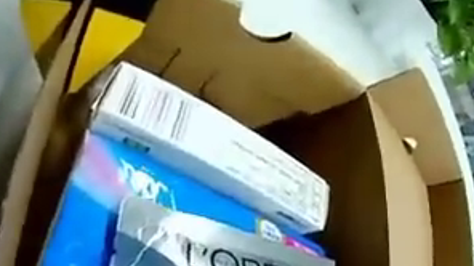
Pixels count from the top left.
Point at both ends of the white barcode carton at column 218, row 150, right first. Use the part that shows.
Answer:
column 328, row 219 and column 101, row 92
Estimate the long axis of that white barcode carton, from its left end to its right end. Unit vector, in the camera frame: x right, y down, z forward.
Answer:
(0.79, 0.48, 0.38)
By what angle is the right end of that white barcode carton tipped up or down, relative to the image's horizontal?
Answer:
Down by 29°
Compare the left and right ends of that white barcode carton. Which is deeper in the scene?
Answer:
The right end
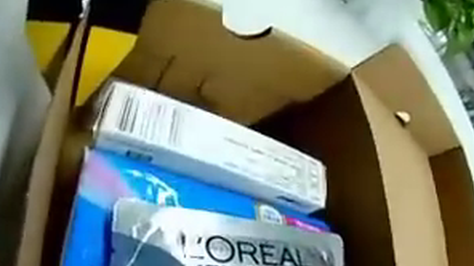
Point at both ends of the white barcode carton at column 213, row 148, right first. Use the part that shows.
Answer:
column 328, row 195 and column 93, row 112
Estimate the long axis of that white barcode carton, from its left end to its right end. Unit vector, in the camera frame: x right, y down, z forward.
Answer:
(0.86, 0.34, 0.38)
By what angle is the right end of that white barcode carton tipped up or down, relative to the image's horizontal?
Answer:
Down by 19°
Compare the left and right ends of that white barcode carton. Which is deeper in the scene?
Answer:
The right end
